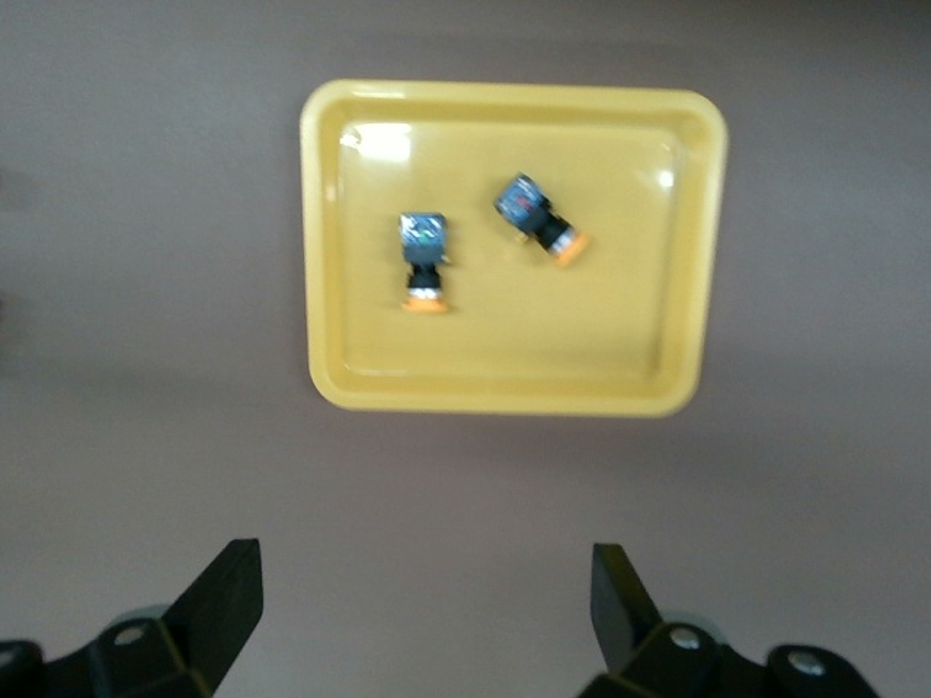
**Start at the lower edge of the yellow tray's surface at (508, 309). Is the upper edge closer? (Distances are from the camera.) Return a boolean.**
True

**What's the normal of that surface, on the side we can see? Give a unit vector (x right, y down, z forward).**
[0.00, 0.24, -0.97]

